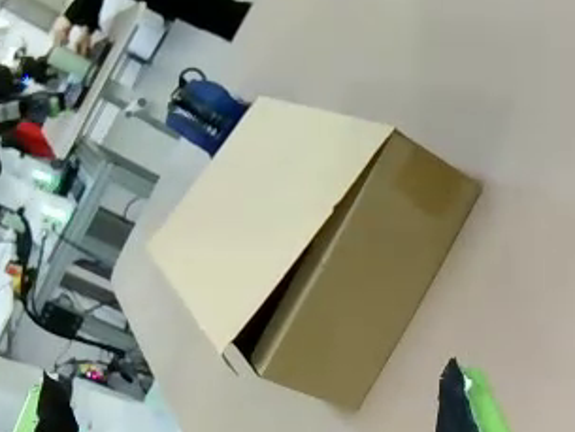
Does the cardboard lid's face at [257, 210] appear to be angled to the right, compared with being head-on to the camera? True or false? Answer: false
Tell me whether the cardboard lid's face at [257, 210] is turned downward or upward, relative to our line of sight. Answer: upward
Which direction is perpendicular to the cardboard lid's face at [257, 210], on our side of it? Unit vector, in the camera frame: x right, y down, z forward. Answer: (-0.72, -0.53, -0.45)
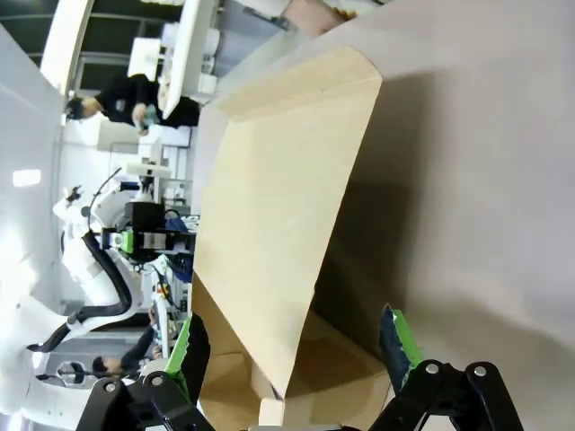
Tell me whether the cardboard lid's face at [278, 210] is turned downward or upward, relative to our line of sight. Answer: upward
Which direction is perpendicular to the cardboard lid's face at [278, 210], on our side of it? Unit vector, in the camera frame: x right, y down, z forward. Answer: (-0.84, -0.21, -0.49)
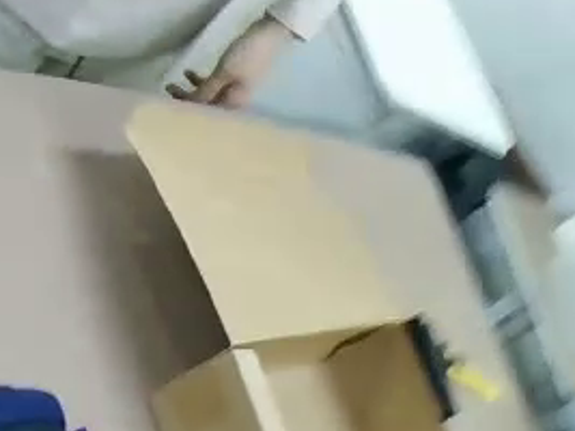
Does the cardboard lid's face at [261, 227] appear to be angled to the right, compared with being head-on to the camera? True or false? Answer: true
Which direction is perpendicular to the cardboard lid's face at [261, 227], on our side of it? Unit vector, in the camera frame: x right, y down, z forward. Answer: (0.70, -0.57, -0.43)
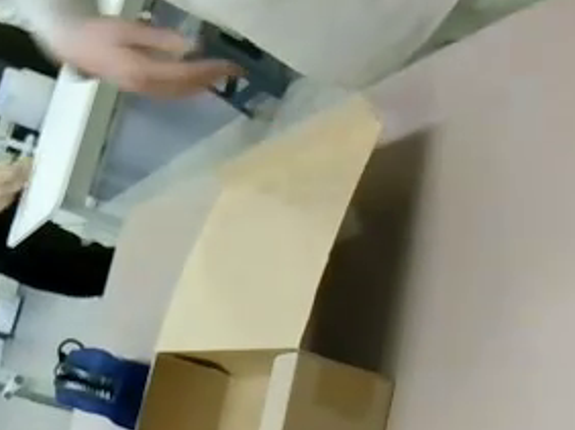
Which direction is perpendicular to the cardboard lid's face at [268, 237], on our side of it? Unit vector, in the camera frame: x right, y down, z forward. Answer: (-0.77, -0.47, -0.43)
